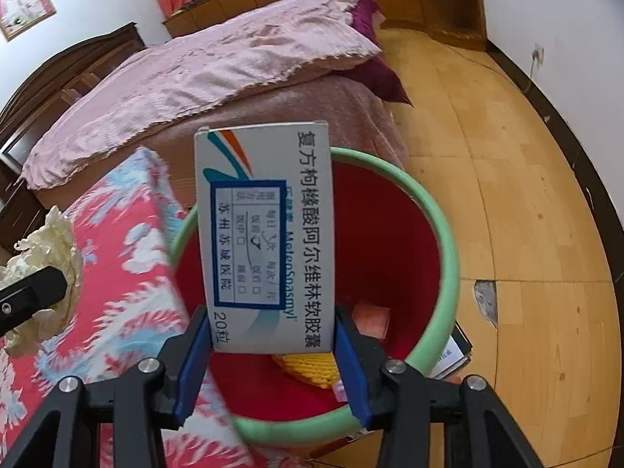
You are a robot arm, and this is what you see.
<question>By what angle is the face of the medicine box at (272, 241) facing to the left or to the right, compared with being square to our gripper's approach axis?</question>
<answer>Left by 5°</answer>
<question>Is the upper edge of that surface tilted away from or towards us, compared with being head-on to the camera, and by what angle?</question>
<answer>Towards by 8°</answer>
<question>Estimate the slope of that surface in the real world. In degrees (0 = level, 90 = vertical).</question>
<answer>46°</answer>
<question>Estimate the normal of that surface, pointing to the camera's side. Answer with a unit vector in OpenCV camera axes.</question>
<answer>x=0.06, y=0.10, z=-0.99</answer>
